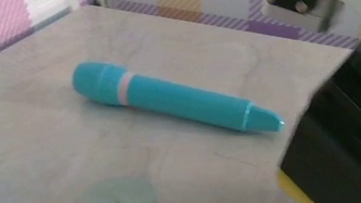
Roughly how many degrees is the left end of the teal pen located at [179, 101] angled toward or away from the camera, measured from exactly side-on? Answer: away from the camera by 18°
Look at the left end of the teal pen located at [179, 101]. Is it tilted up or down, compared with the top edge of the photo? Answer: up
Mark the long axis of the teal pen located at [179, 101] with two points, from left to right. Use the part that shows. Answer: [73, 76] and [283, 125]
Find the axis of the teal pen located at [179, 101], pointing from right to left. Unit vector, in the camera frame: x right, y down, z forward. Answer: x=-0.93, y=-0.22, z=0.29
